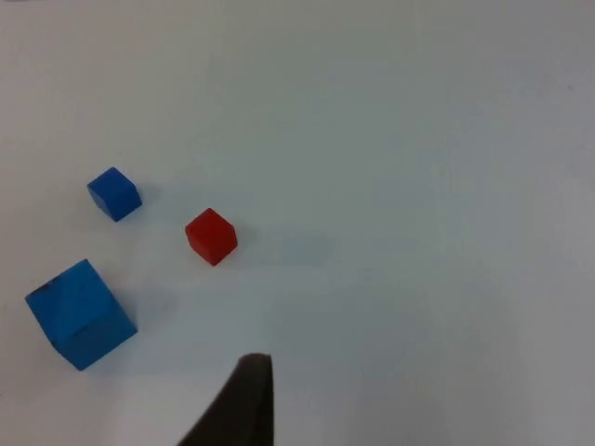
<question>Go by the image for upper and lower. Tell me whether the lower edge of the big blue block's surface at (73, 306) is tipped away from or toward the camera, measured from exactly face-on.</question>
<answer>Toward.</answer>
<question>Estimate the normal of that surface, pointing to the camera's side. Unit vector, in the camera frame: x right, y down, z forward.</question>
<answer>[-0.06, -0.55, -0.83]</answer>
